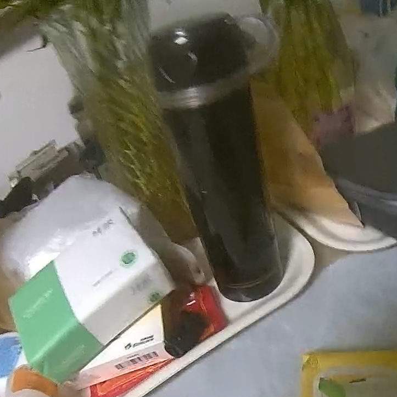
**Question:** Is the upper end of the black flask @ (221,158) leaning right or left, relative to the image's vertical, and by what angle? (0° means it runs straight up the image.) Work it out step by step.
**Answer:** Ends: upper (198,17); lower (253,301)
Result: left by 11°

